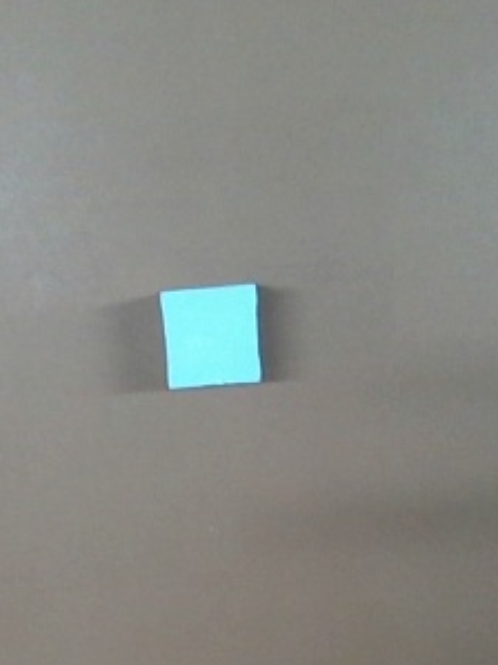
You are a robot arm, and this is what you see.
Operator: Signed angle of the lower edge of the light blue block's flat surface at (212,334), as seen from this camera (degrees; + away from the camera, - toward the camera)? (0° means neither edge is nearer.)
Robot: 11
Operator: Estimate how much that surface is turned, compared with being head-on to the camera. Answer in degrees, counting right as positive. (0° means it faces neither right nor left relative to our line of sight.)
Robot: 2
